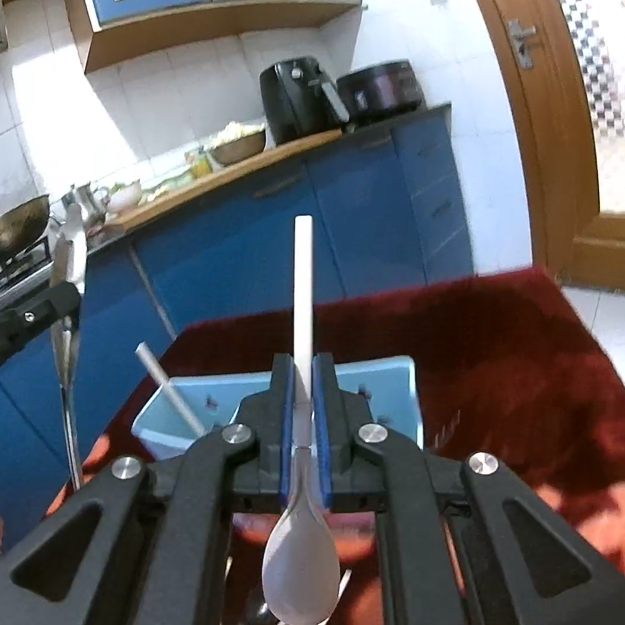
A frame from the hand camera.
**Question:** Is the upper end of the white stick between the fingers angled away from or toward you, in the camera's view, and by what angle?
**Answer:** 20° away from me.

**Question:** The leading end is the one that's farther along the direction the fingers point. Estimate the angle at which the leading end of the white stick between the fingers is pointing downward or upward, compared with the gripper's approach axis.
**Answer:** 48° upward.

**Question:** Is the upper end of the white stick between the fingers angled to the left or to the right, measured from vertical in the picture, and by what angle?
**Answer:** 0°.

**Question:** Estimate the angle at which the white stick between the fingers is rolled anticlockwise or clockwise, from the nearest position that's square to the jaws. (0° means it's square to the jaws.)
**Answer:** 0°.

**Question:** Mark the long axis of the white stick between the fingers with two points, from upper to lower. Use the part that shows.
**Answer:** column 303, row 215 and column 303, row 446

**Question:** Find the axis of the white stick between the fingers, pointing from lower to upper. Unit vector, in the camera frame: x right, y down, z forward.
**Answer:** x=-0.01, y=-0.93, z=0.36

